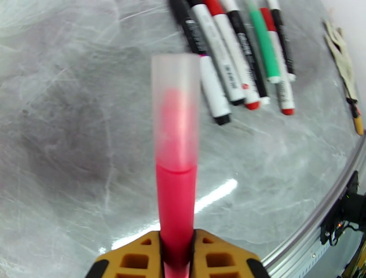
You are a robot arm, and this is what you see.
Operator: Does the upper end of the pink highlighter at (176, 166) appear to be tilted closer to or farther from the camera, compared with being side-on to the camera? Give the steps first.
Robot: Ends: upper (175, 53); lower (176, 277)
Axis, lower to upper (right, down, forward): x=0.01, y=-0.95, z=-0.33
Result: Closer
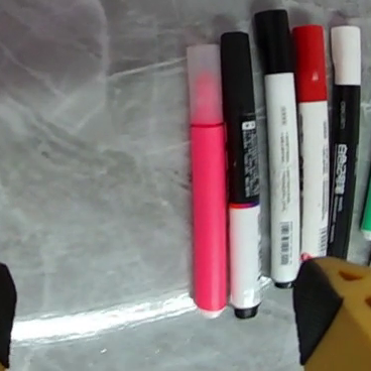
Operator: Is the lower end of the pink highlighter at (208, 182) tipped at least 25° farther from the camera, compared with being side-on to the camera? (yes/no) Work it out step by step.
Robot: Ends: lower (209, 317); upper (204, 44)
Axis, upper to lower (right, down, forward): x=0.03, y=0.97, z=0.22
Result: No
